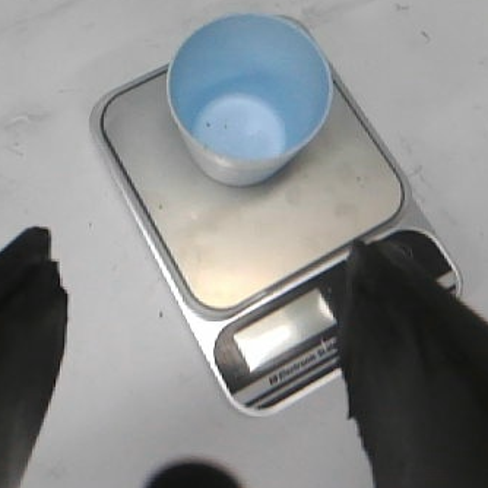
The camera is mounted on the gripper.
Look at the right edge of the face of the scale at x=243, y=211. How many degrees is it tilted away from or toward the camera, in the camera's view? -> Away by 4°.
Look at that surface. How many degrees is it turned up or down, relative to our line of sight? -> Up by 12°.
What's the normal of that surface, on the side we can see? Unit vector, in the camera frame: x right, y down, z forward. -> (0.07, -0.16, -0.98)
